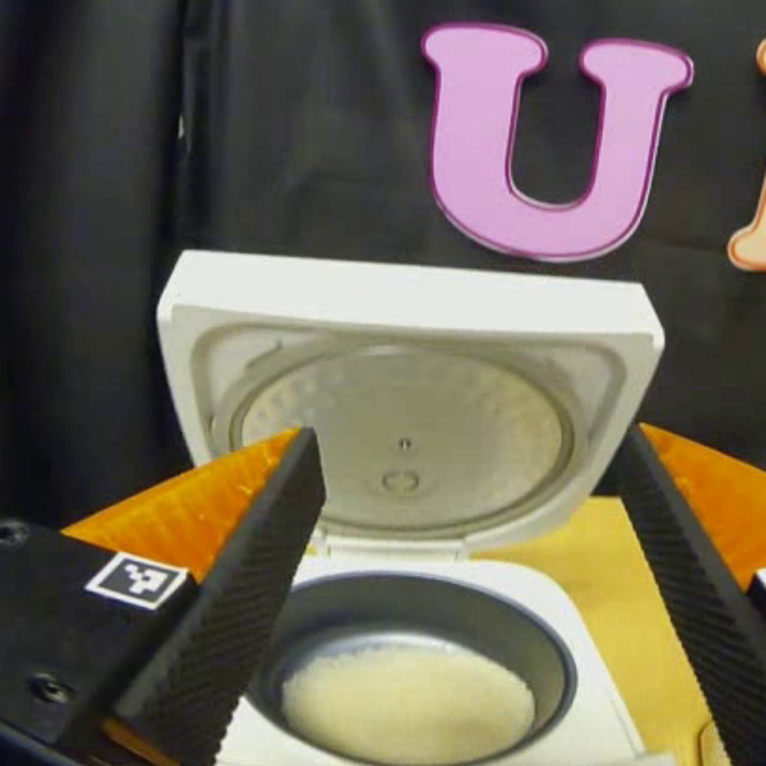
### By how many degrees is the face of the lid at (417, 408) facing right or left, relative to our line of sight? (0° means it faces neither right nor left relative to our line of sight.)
0 degrees.

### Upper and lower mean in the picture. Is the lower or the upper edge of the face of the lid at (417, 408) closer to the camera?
The upper edge.

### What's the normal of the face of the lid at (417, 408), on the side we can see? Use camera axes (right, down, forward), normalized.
x=-0.05, y=0.70, z=-0.71

